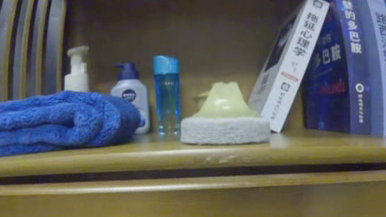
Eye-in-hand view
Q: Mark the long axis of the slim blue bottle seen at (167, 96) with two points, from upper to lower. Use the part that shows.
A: (165, 54) and (170, 138)
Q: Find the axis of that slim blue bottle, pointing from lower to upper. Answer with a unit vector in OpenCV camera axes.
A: x=-0.04, y=-1.00, z=-0.03
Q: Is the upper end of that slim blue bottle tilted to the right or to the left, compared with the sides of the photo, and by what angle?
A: To the left by 3°.
